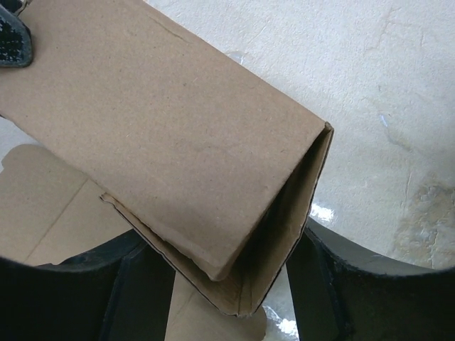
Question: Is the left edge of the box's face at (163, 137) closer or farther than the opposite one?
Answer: farther

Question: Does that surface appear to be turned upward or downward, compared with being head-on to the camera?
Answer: upward

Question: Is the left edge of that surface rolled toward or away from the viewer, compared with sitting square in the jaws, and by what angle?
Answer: away from the viewer by 5 degrees

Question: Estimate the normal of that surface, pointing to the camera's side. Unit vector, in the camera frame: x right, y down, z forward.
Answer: x=-0.11, y=-0.12, z=-0.99

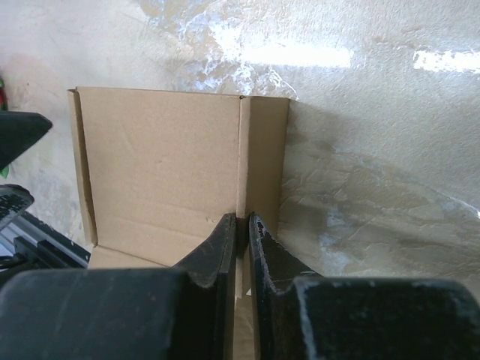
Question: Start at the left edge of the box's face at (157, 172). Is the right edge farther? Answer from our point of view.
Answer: no

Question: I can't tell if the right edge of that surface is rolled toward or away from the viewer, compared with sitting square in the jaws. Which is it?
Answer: toward the viewer

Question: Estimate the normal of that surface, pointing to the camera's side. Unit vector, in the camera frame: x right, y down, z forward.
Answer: x=-0.40, y=0.26, z=-0.88

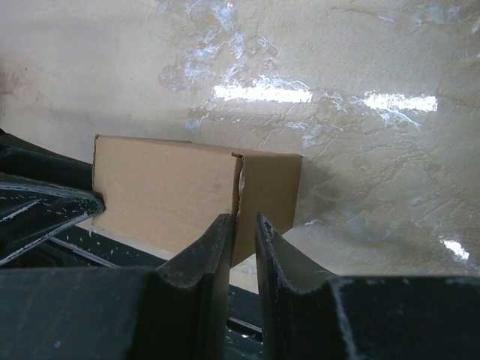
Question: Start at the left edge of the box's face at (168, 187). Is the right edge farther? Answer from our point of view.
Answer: no

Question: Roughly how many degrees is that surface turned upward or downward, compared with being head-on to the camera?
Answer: downward by 7 degrees

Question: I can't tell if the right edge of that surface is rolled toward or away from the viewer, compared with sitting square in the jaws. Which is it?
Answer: toward the viewer

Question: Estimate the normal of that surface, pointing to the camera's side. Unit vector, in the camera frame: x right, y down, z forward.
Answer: x=-0.47, y=0.07, z=-0.88

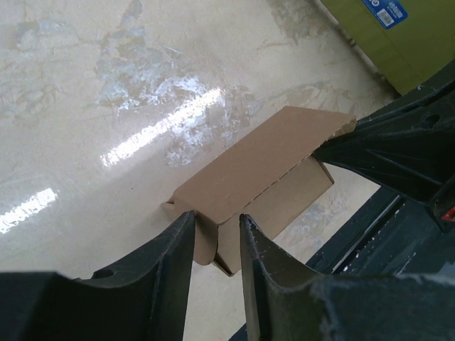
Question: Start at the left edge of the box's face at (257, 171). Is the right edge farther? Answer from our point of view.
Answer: no

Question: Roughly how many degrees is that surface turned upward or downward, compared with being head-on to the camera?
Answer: upward by 51 degrees

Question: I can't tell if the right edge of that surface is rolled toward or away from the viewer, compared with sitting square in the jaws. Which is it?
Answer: toward the viewer

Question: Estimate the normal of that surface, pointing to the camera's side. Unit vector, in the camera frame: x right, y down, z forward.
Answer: x=-0.38, y=-0.74, z=-0.56

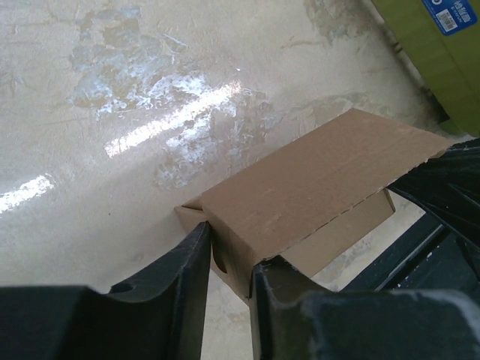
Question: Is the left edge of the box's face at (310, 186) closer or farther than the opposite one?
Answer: farther

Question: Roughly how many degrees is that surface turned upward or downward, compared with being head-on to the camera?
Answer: upward by 52 degrees

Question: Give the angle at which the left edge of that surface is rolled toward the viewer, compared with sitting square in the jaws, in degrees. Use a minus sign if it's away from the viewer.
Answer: -15

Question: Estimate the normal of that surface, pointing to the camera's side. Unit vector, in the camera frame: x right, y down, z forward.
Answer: x=-0.25, y=-0.79, z=-0.56

